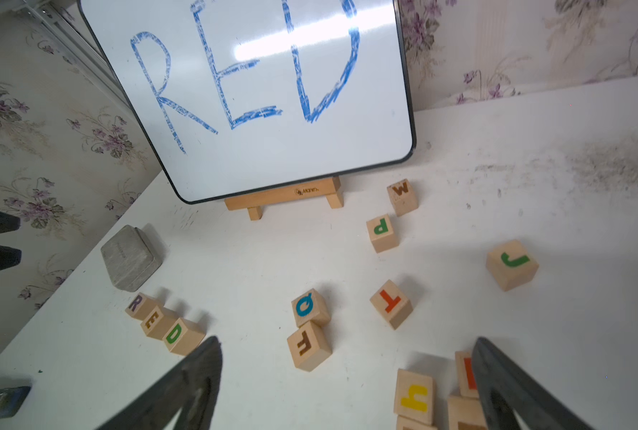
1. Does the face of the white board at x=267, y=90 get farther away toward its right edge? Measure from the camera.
Nope.
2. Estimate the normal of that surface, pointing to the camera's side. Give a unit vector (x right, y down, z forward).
[-0.31, 0.48, -0.82]
